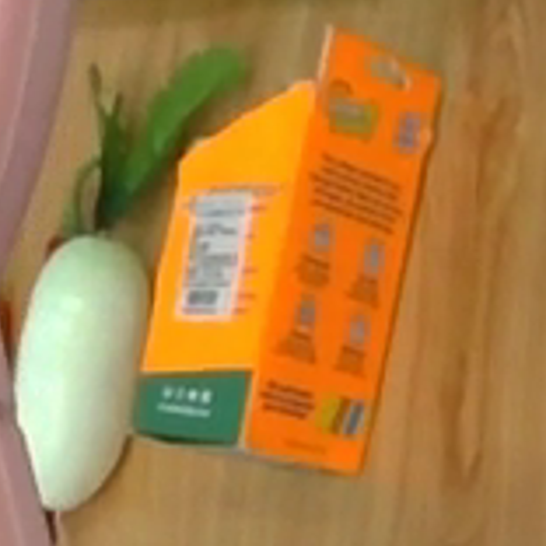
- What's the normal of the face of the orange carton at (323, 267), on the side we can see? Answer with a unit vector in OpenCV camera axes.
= (0.70, 0.02, -0.72)
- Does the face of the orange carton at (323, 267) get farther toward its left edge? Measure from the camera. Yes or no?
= no
